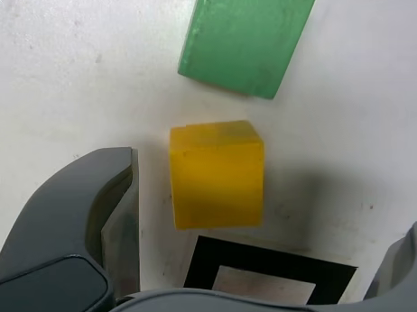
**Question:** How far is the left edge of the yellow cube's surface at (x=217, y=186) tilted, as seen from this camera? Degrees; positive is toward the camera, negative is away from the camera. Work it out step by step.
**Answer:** Normal (right, down, forward): [0.05, 0.33, -0.94]
Result: 5

